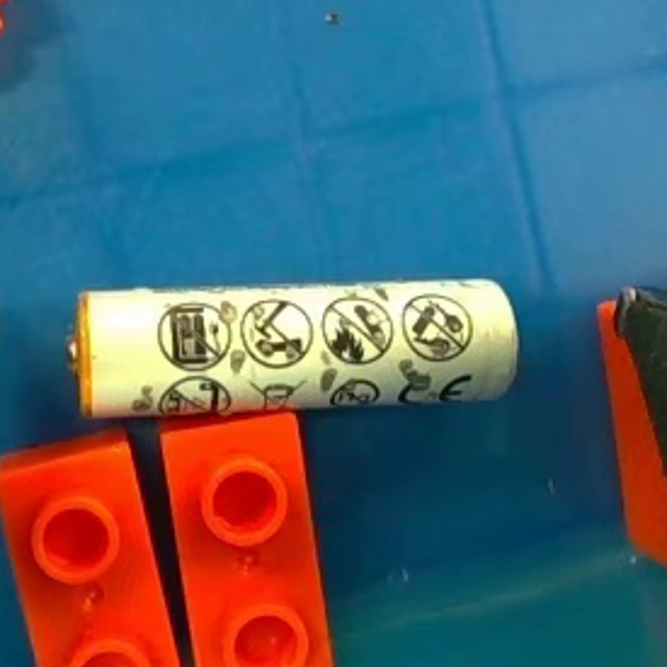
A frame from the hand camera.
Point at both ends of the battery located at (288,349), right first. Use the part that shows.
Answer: (517,341) and (71,357)
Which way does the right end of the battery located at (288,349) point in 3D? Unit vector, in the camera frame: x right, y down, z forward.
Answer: (0.94, -0.04, 0.33)
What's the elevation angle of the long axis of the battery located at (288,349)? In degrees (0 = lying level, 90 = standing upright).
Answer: 2°
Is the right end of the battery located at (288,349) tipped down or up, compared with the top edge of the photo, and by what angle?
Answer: Up by 2°
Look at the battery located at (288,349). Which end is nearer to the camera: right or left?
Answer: The left end
